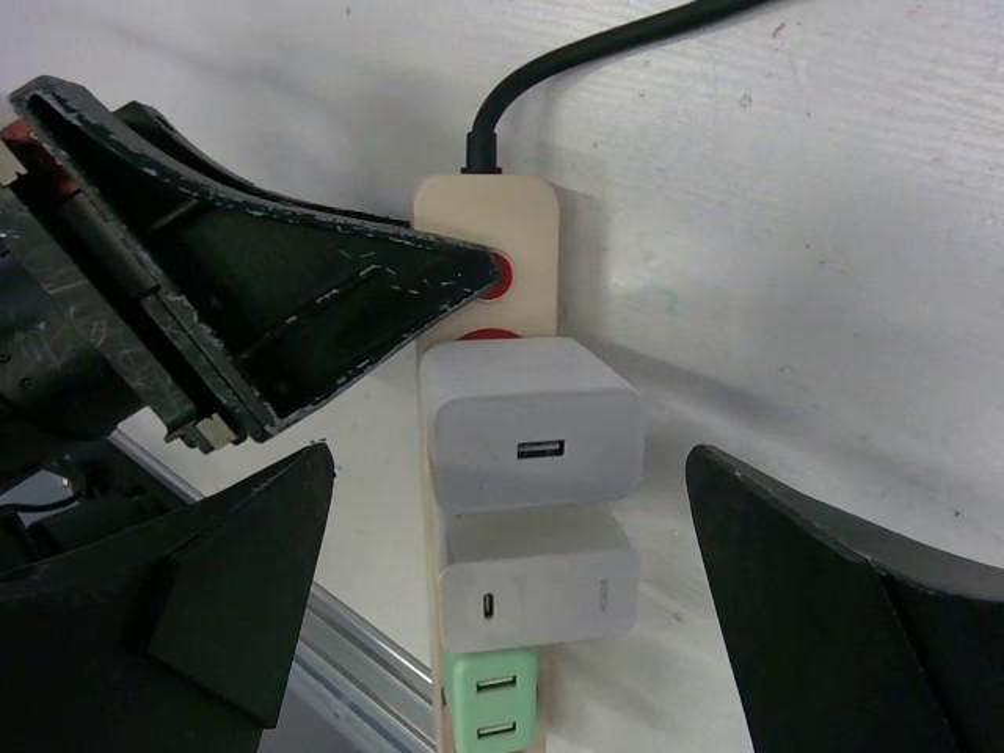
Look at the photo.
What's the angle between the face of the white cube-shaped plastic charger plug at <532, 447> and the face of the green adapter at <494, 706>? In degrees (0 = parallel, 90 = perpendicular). 7 degrees
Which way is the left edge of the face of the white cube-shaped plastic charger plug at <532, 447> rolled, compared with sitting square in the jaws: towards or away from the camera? towards the camera
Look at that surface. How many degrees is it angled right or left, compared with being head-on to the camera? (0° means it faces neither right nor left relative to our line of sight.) 11 degrees right
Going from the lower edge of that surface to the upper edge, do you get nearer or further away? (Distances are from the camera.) nearer
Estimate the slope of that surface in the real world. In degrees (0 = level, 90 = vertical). 40 degrees
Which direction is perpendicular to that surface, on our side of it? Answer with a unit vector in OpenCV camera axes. x=0.13, y=0.24, z=-0.96
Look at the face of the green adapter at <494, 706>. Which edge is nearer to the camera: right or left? the left edge
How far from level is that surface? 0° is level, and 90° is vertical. 43 degrees
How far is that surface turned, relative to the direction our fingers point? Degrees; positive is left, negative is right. -14
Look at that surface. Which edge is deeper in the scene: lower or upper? the lower edge
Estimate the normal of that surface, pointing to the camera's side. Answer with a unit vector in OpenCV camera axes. x=0.19, y=0.34, z=-0.92
